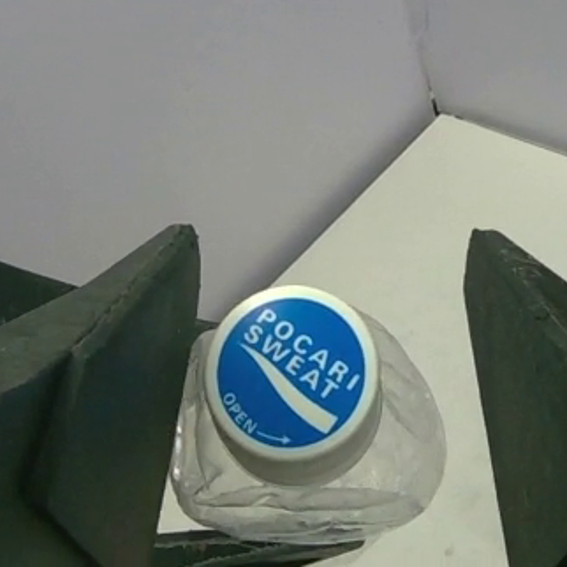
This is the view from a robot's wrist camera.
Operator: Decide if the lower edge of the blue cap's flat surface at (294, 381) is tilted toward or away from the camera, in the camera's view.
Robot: Toward the camera
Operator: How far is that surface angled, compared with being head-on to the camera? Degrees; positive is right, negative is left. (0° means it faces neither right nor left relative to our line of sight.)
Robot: 1
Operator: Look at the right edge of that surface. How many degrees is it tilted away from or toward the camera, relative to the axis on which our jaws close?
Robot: 4 deg away from the camera
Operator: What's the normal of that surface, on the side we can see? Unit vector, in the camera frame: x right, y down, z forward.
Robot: (0.01, -0.26, -0.97)
